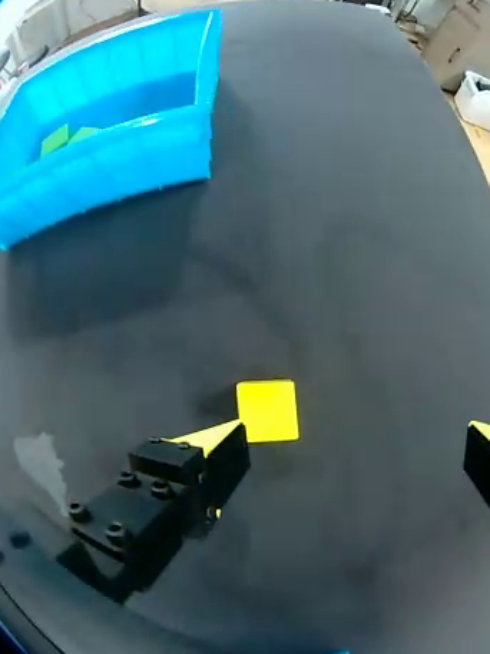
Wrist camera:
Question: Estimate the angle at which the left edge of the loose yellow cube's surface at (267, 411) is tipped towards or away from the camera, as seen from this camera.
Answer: 0°

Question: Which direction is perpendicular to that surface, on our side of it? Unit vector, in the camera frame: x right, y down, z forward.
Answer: (-0.06, -0.15, -0.99)

